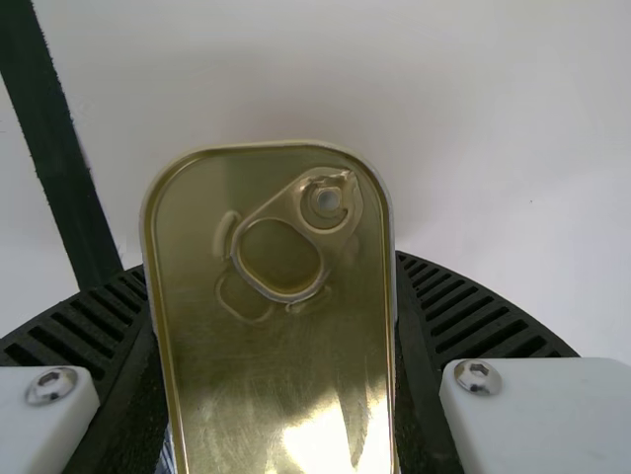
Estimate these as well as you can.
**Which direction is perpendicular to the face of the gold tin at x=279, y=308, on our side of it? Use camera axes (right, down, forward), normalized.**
x=0.07, y=0.09, z=-0.99

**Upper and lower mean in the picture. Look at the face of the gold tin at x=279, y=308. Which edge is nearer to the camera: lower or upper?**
Upper.

